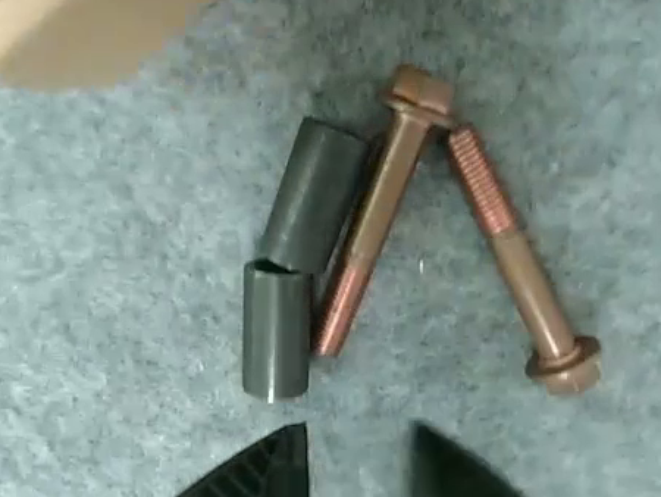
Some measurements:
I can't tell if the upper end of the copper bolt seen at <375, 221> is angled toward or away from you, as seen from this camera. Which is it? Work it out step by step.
Ends: upper <432, 74>; lower <322, 356>
Axis, lower to upper (right, down, forward): [0.33, -0.89, -0.31]
Result: Toward
